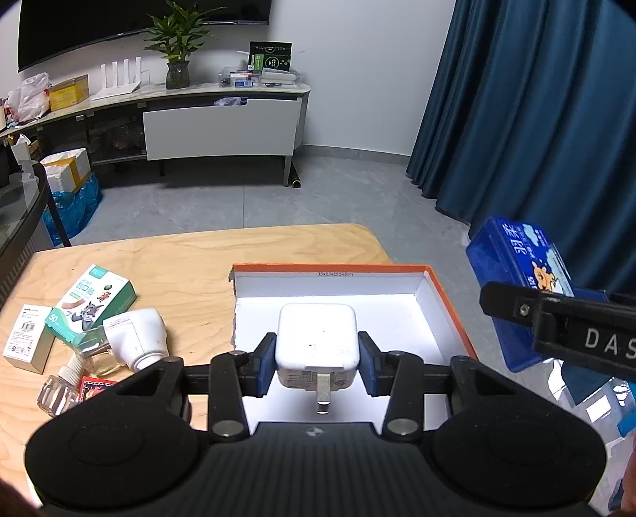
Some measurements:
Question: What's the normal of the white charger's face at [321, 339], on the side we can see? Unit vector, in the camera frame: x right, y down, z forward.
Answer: (0.00, -0.80, -0.60)

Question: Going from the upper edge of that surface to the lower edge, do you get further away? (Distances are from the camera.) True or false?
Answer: False.

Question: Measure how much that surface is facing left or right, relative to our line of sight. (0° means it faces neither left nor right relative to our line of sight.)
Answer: Right by 1 degree.

